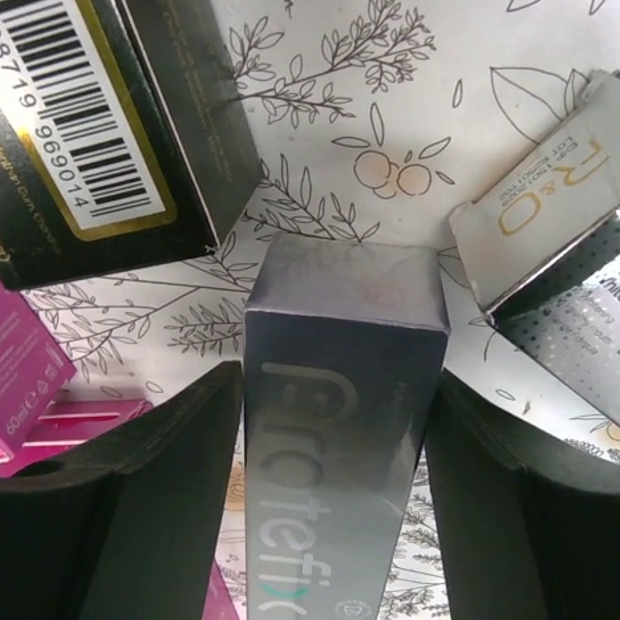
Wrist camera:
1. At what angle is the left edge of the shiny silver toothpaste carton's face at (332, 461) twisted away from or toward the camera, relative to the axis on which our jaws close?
Away from the camera by 4 degrees
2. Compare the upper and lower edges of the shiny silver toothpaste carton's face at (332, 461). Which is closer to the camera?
The upper edge
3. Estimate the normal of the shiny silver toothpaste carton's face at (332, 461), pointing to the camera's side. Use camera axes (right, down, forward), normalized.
(-0.11, 0.52, -0.84)
